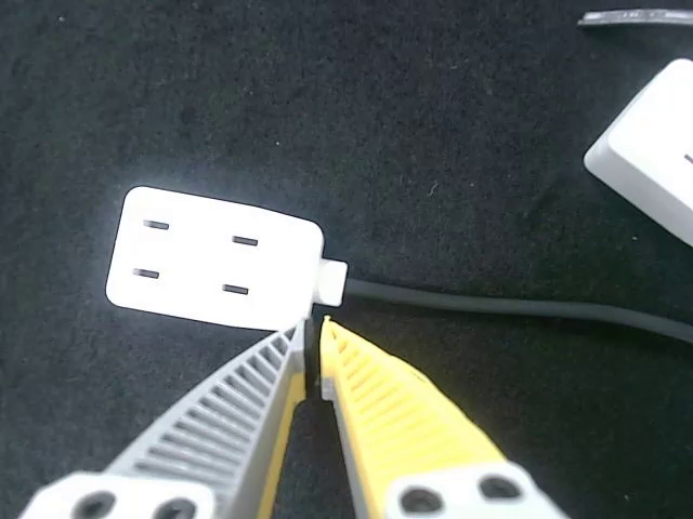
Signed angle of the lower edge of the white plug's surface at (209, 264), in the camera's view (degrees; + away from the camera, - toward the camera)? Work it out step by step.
Normal (right, down, forward): (0.01, -0.07, -1.00)
Result: -4
